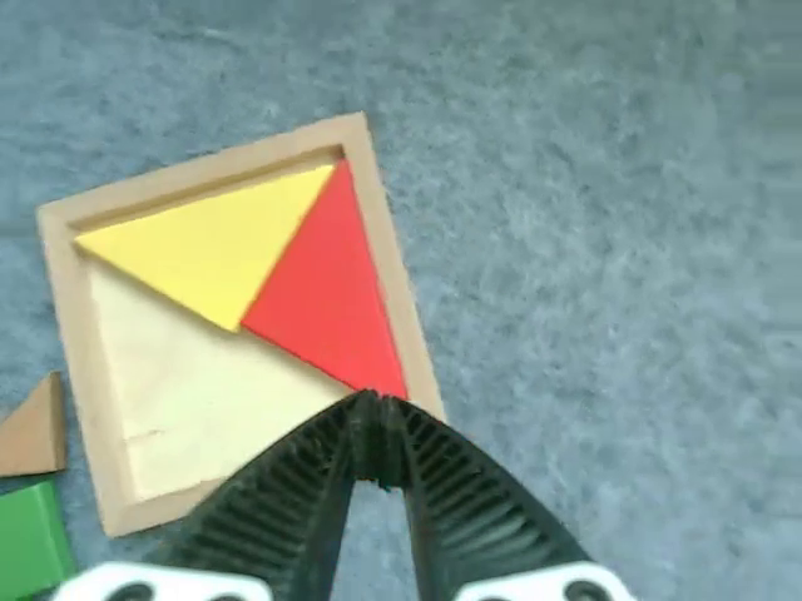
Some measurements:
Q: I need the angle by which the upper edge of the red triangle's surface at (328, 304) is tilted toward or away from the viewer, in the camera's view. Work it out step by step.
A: Normal (right, down, forward): x=-0.05, y=-0.10, z=-0.99
Result: 6° away
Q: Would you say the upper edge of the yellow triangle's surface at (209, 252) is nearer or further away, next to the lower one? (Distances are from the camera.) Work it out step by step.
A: Normal (right, down, forward): x=-0.07, y=-0.13, z=-0.99
Result: Further away
